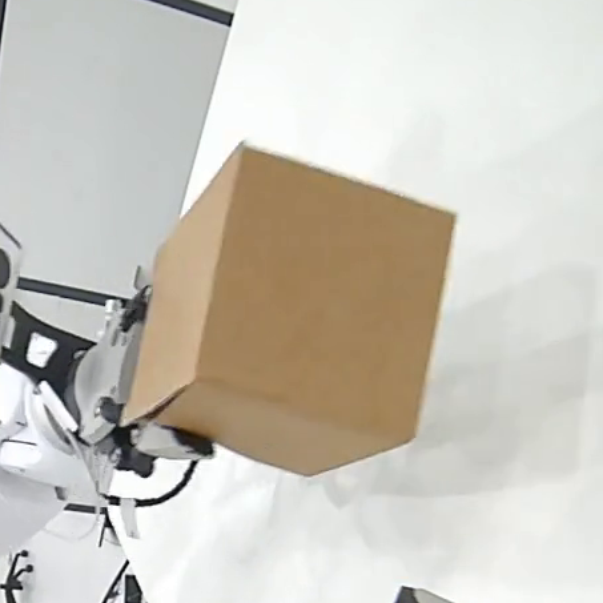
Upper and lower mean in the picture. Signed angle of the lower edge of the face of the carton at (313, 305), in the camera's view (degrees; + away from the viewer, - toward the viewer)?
-18
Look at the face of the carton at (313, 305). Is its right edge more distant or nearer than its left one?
More distant.
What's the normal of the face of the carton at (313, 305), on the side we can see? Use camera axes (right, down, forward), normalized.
[0.26, -0.30, -0.92]
